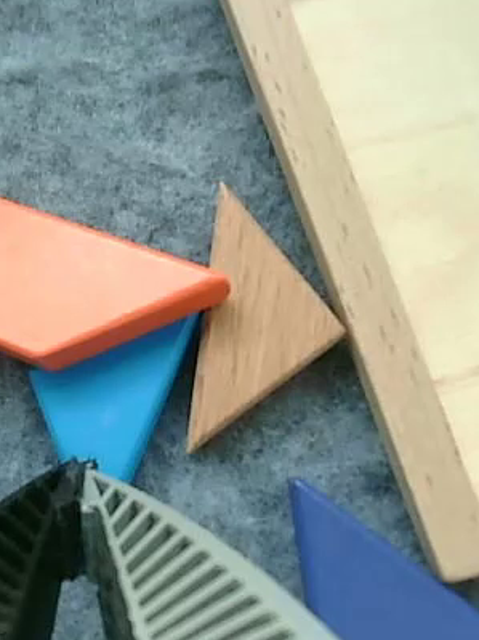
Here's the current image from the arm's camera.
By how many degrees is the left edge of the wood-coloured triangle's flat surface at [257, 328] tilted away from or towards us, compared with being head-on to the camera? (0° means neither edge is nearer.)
0°.

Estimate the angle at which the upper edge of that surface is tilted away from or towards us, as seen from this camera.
Away by 8°.

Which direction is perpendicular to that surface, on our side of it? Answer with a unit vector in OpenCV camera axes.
(-0.02, -0.16, -0.99)

